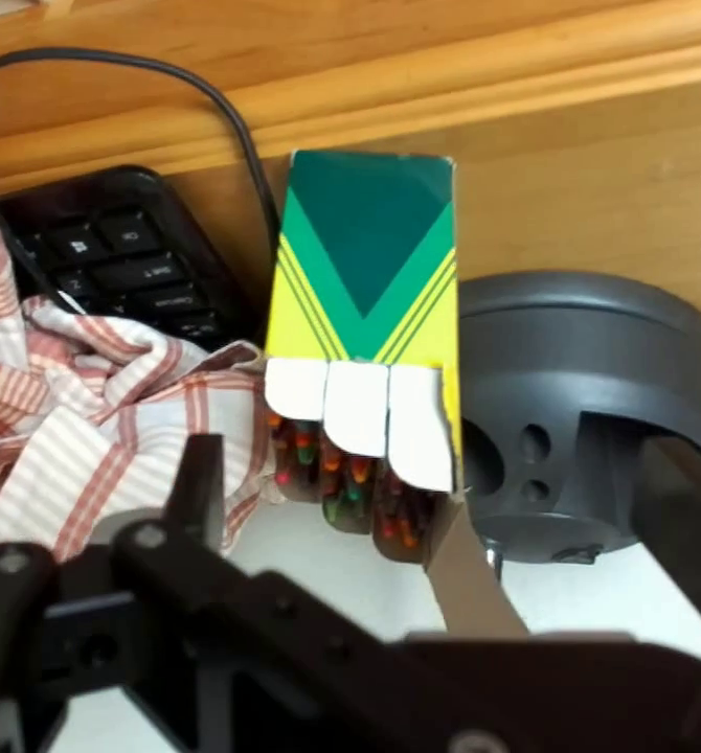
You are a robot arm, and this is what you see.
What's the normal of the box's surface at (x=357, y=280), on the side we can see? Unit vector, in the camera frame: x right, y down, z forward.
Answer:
x=0.02, y=-0.48, z=-0.88
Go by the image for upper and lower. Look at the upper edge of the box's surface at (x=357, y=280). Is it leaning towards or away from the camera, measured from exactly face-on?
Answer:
away
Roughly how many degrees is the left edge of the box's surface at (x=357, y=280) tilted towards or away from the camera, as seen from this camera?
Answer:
towards by 2 degrees
